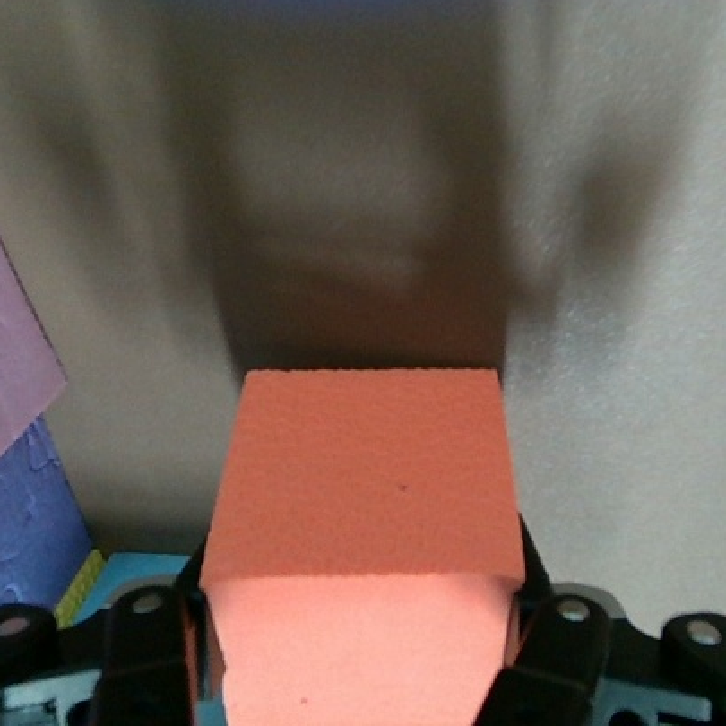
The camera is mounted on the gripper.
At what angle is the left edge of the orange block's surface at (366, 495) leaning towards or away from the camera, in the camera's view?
Away by 2°
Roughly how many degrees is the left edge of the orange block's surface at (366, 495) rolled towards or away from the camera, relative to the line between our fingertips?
Towards by 2°
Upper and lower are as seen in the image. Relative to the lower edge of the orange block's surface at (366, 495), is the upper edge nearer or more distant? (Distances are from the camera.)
More distant
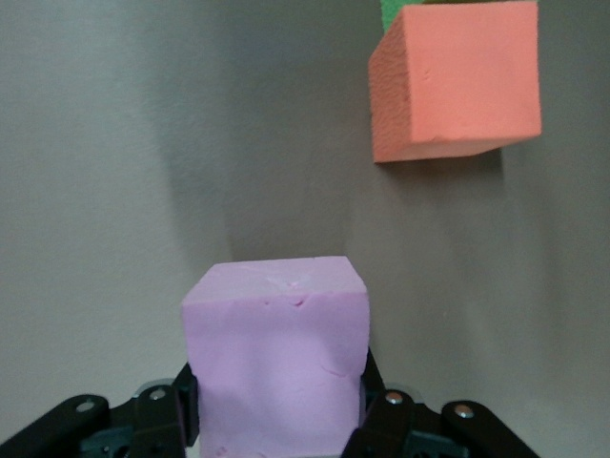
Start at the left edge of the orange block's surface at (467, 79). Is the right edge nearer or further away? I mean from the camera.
Further away
